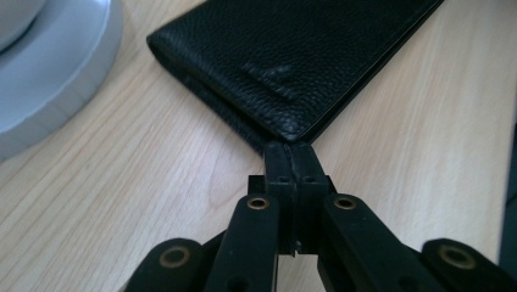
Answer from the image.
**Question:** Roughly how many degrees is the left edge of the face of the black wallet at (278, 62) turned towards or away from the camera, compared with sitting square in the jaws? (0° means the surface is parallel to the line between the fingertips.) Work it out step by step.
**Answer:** Normal (right, down, forward): (0.12, -0.38, -0.92)
Line between the fingertips: (1.00, 0.00, 0.00)
Result: 7° towards.

